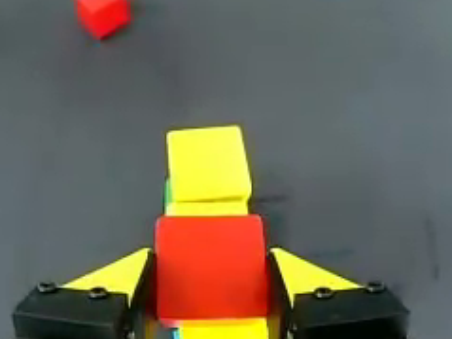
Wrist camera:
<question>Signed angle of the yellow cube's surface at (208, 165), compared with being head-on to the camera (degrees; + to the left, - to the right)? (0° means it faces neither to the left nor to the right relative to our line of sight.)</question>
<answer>-2</answer>
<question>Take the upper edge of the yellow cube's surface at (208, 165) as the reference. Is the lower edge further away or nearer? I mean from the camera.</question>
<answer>Nearer</answer>
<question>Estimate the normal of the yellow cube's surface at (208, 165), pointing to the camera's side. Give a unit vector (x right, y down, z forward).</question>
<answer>[0.07, -0.41, -0.91]</answer>
